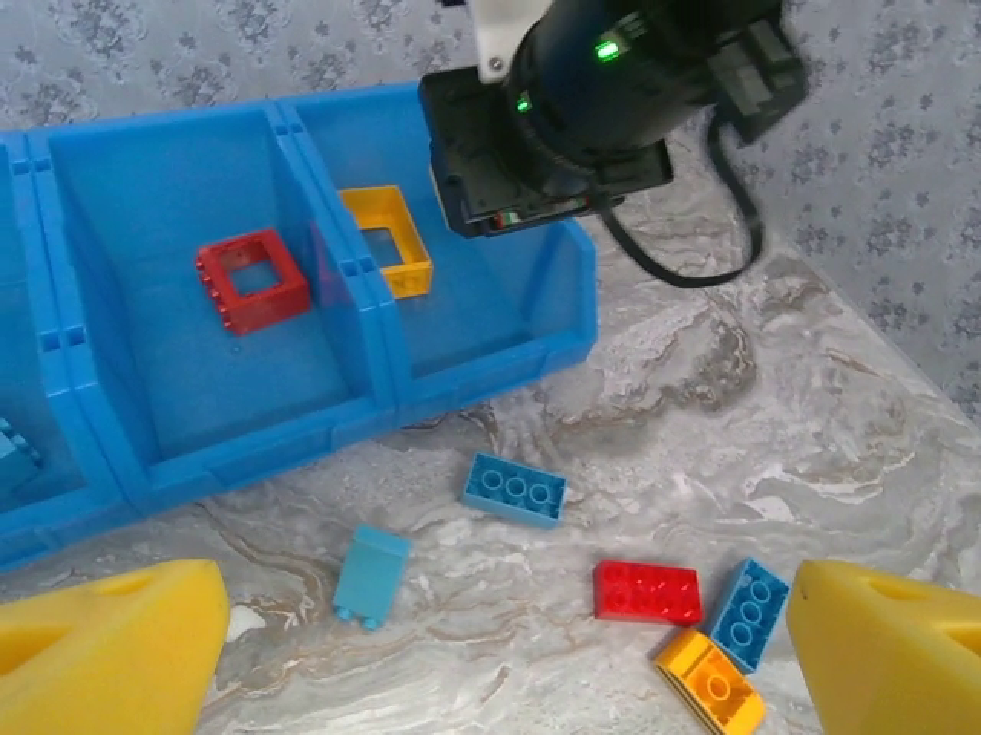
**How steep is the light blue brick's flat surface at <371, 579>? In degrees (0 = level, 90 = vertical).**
47°

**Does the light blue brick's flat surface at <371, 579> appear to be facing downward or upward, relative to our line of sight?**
down

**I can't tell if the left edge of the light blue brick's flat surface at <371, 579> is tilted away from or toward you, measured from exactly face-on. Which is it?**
away

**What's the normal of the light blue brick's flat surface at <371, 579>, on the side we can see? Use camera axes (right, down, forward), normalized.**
(-0.09, 0.20, -0.98)

